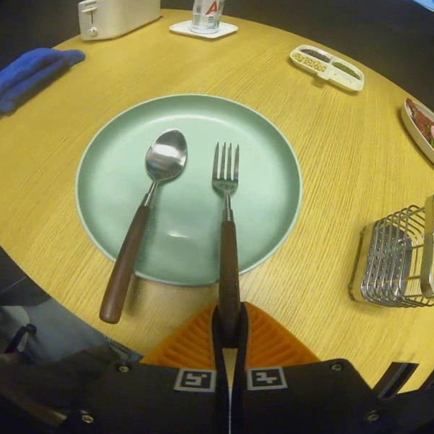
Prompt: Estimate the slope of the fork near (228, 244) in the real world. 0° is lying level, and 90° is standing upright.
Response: 24 degrees

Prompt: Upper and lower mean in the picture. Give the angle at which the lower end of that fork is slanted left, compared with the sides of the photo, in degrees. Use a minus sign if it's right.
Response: -2

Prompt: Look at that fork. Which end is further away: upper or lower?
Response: upper

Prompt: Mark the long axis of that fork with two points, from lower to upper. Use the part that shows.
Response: (231, 346) and (224, 142)

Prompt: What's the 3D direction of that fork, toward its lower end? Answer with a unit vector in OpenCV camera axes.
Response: (-0.01, 0.73, -0.68)

